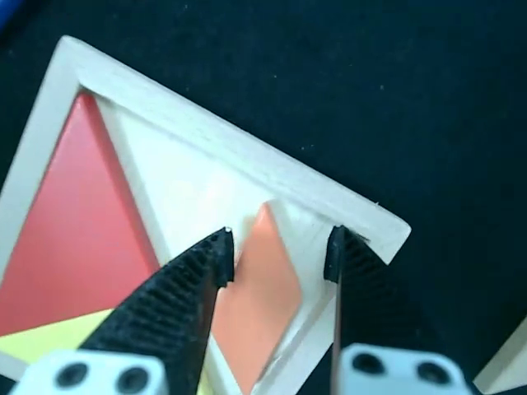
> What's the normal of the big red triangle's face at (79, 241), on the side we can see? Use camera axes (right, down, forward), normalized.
[0.04, 0.29, -0.96]
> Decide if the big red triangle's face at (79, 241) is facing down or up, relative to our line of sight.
down
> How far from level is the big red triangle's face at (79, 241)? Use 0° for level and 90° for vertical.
1 deg
